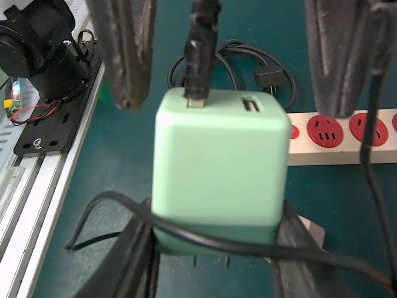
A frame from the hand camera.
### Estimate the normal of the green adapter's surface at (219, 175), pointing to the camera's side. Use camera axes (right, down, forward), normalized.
[0.00, 0.41, -0.91]

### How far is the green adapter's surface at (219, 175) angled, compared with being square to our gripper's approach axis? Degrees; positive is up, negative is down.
18

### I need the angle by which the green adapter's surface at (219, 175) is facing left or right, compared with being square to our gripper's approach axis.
right by 2 degrees

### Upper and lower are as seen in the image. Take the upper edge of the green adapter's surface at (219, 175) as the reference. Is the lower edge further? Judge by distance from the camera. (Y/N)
Y

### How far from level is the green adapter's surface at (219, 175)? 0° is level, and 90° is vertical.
53 degrees

